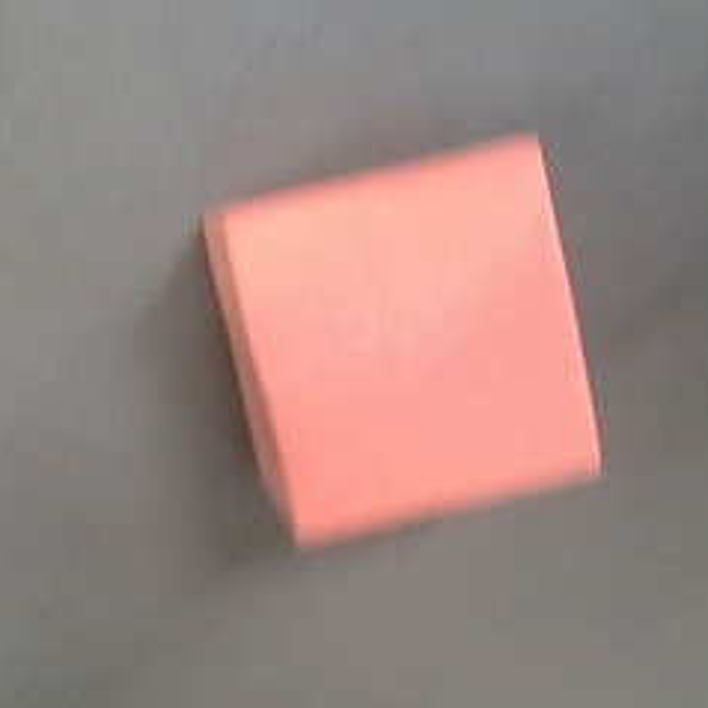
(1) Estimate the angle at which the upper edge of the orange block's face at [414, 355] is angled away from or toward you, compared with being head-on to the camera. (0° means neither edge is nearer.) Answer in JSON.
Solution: {"direction": "toward", "degrees": 6}
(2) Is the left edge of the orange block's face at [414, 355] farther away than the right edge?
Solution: no
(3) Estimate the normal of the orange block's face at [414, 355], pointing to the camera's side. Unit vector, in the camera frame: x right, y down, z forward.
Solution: (0.19, 0.10, -0.98)
